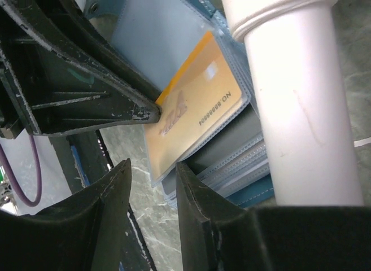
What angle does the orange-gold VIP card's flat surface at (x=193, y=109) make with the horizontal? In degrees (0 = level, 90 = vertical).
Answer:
21 degrees
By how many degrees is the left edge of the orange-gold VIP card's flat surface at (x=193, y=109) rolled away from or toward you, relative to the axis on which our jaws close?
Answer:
54 degrees away
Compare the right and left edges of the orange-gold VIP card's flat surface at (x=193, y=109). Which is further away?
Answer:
left
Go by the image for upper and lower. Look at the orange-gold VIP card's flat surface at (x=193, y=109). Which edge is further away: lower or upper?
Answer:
upper
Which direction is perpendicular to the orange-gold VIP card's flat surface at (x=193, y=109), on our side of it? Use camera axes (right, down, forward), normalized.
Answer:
(-0.76, -0.08, -0.65)
